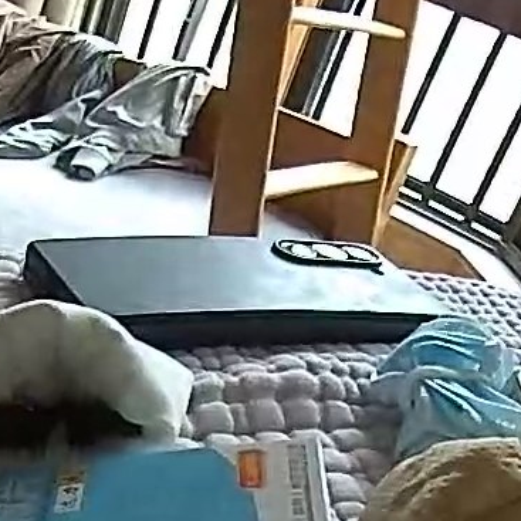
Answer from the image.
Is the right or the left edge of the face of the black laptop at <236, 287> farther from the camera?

right

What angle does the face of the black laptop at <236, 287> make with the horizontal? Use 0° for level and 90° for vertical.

1 degree

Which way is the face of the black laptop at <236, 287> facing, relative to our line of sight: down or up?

up

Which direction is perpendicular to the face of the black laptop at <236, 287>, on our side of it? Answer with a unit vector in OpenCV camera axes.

(0.26, -0.89, -0.37)

